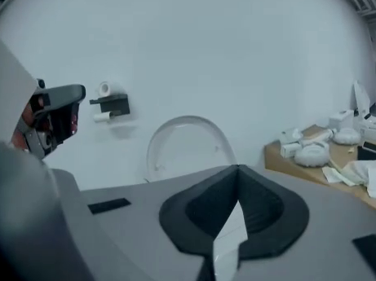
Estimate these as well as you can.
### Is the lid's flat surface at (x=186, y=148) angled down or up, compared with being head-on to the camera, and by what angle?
10° down

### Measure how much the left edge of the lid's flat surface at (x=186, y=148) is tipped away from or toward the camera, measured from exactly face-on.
8° toward

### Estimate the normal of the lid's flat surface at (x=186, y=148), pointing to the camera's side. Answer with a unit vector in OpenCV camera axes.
[0.15, 0.11, -0.98]

